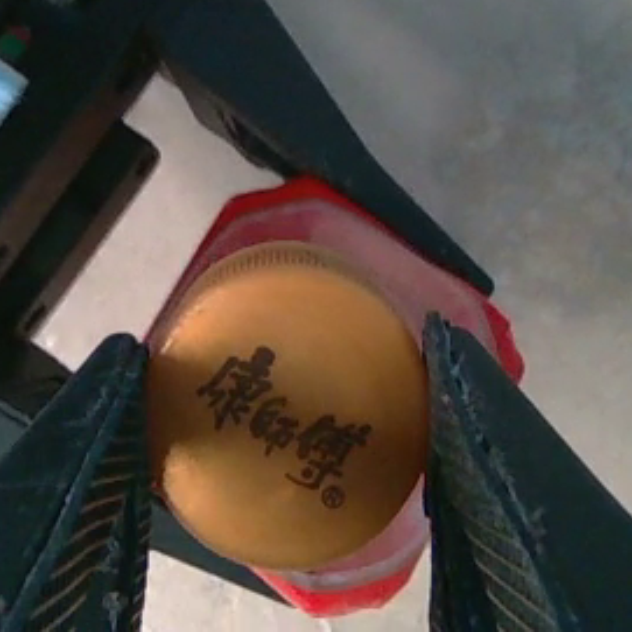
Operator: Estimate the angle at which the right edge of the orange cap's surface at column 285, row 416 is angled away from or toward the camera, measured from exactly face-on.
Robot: Away by 3°.
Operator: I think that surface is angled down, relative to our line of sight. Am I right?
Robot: Yes.
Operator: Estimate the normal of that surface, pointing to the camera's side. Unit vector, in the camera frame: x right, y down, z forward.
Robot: (0.08, 0.13, -0.99)
